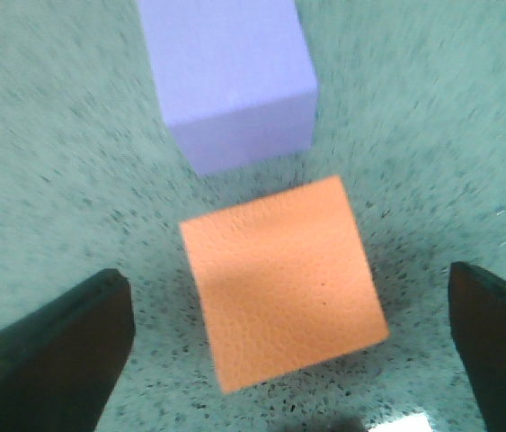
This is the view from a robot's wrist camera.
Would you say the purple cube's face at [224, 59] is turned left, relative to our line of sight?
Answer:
yes
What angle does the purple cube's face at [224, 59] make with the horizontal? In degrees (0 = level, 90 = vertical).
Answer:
3 degrees
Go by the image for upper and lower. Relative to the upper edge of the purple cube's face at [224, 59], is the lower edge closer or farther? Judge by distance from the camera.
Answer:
closer
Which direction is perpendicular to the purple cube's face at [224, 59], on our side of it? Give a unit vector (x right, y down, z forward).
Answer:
x=-0.09, y=-0.19, z=-0.98
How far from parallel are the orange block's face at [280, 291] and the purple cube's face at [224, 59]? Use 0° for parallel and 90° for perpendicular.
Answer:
4 degrees
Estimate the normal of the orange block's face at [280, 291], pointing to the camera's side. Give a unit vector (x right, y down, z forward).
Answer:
x=-0.11, y=-0.25, z=-0.96
